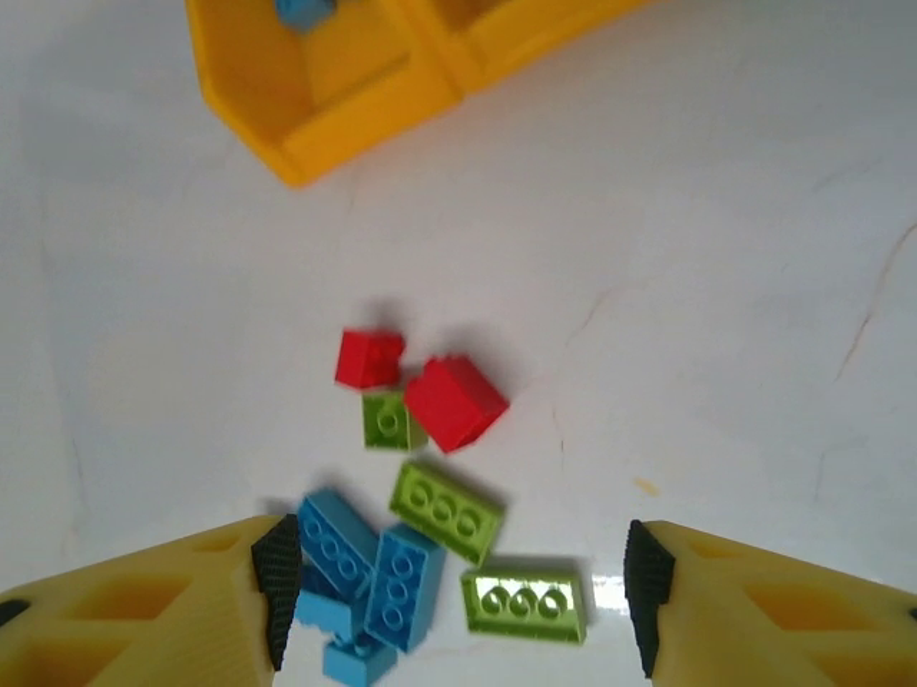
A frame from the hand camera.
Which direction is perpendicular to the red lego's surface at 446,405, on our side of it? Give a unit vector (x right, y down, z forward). [-0.48, 0.03, -0.88]
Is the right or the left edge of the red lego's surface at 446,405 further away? Left
